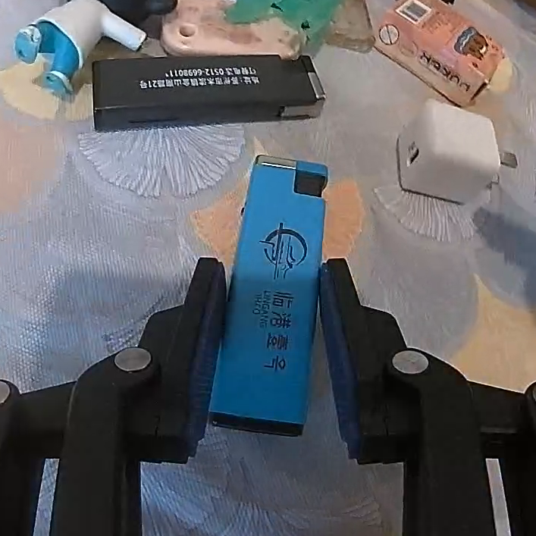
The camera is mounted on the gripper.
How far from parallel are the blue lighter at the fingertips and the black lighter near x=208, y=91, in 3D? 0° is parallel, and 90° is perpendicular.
64°
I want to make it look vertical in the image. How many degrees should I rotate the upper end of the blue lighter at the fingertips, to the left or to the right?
turn it to the left by 9°
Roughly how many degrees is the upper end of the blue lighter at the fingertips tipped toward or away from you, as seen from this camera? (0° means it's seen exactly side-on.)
away from me by 19°
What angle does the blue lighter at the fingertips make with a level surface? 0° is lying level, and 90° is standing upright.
2°
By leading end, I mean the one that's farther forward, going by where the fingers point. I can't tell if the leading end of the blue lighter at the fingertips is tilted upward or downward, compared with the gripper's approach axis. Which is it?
upward
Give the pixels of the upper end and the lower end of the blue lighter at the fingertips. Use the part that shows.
x=291, y=160 and x=250, y=431
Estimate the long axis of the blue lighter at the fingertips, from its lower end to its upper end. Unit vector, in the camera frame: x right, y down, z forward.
[0.14, -0.92, 0.36]
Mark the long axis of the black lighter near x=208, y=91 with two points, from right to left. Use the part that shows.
x=325, y=87 and x=92, y=97
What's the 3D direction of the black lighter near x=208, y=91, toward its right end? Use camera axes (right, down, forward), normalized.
[0.90, -0.18, 0.39]
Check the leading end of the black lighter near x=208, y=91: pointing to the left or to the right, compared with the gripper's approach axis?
to the right
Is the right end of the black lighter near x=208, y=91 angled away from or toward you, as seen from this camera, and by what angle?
away from me by 19°
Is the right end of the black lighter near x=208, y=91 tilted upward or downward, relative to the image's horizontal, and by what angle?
upward by 2°
